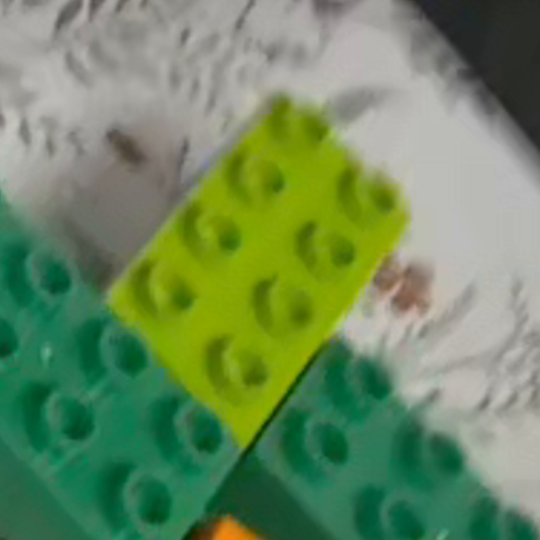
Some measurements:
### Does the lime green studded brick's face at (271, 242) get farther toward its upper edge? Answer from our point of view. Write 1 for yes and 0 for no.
1

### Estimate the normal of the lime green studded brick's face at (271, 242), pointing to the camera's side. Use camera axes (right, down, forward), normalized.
(0.49, -0.47, -0.74)

